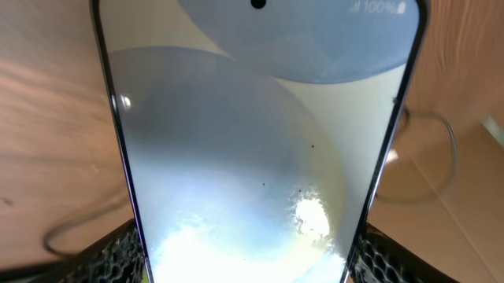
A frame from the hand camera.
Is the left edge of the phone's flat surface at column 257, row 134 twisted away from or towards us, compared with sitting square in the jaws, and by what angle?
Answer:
1° away
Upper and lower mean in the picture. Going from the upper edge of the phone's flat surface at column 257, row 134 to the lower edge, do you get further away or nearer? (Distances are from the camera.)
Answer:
further away
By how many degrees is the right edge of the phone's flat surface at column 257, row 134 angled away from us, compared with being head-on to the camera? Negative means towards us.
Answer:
0
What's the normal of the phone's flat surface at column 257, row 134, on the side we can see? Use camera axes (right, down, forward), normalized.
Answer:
x=-0.02, y=0.42, z=-0.91
